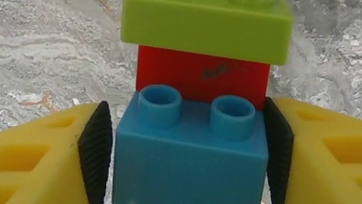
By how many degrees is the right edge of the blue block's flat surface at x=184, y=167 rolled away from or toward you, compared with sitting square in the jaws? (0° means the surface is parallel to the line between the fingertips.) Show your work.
Normal (right, down, forward): x=-0.09, y=0.50, z=-0.86
Line between the fingertips: x=1.00, y=-0.02, z=-0.01
Result: 5 degrees toward.
